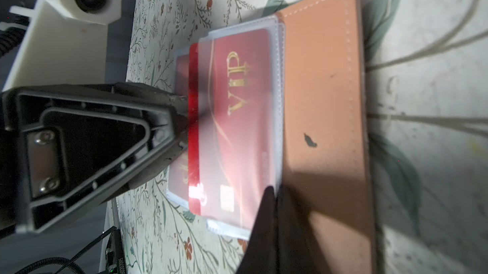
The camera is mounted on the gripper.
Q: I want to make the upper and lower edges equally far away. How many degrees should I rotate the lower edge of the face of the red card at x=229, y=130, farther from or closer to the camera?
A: Turn it closer to the camera by 8 degrees.
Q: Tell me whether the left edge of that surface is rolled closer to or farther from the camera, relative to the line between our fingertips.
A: Farther.
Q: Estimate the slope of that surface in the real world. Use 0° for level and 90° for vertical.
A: 10 degrees.
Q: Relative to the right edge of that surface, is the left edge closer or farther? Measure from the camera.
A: Farther.
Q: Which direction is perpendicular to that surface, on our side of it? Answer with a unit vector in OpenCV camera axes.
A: x=-0.74, y=0.11, z=-0.66
